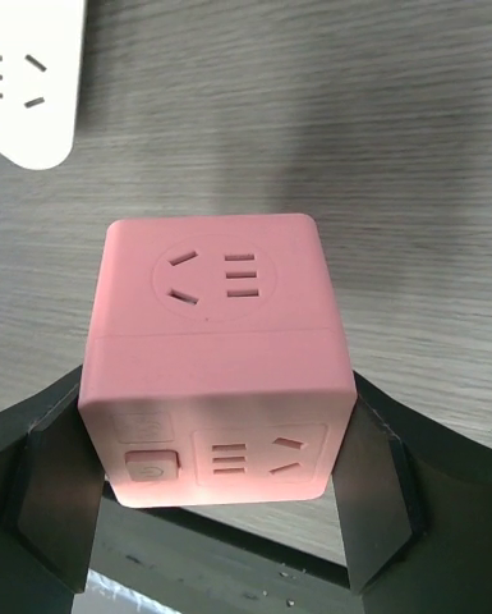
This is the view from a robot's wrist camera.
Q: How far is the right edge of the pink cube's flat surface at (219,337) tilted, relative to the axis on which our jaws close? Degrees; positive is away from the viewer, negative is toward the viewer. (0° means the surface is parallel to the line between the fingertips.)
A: -1
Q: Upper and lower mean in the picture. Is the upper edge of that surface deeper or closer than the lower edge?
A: Deeper.
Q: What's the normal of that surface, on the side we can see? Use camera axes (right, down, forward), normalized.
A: x=0.02, y=-0.63, z=-0.78
